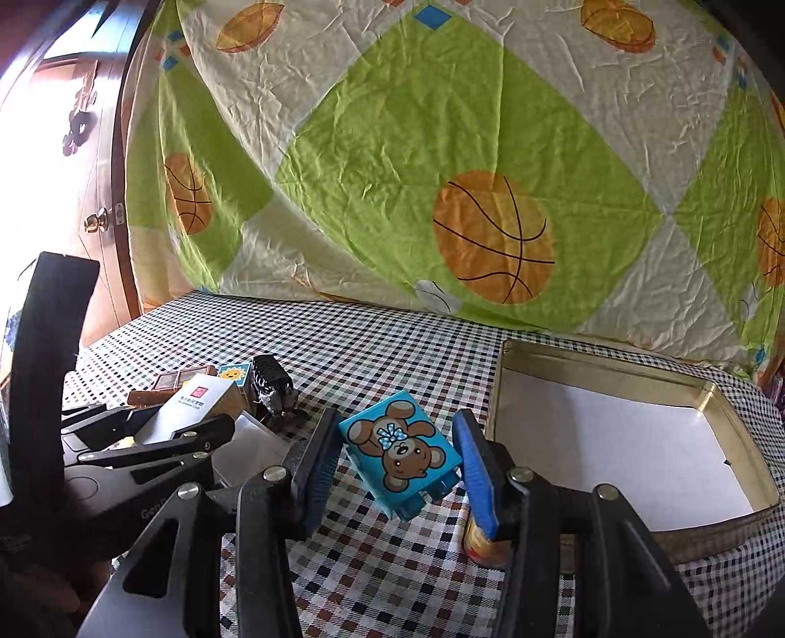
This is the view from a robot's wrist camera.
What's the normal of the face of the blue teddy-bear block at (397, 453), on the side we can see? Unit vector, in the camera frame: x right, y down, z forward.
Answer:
[-0.01, -0.73, -0.69]
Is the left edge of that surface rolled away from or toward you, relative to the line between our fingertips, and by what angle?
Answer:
0 deg.
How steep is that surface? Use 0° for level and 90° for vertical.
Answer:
19 deg.
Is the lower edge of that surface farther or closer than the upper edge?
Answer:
Closer.
